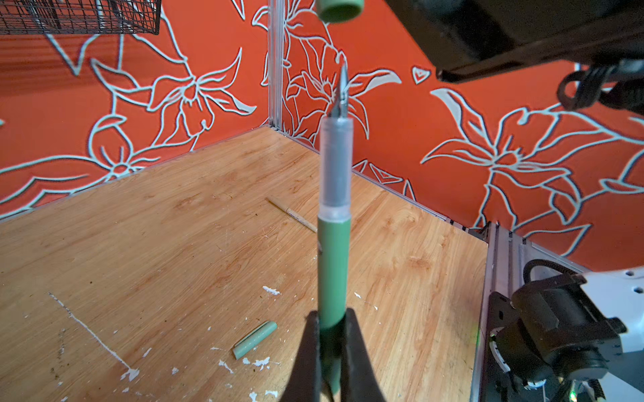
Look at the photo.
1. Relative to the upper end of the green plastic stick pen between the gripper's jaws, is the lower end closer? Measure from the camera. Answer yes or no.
No
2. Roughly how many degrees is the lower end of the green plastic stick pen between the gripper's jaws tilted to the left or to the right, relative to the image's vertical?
1° left
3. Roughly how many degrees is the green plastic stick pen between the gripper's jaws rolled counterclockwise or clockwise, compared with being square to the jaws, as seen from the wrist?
1° CW
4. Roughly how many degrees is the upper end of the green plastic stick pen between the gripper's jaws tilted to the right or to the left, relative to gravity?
13° left
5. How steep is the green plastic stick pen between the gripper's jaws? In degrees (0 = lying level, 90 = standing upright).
63°
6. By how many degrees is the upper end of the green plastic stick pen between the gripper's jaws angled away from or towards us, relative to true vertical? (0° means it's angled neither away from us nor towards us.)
24° away
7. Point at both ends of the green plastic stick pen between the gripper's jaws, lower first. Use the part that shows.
(330, 393) and (338, 63)
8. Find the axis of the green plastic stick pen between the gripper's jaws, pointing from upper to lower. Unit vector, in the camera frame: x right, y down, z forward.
[-0.01, 0.96, 0.26]
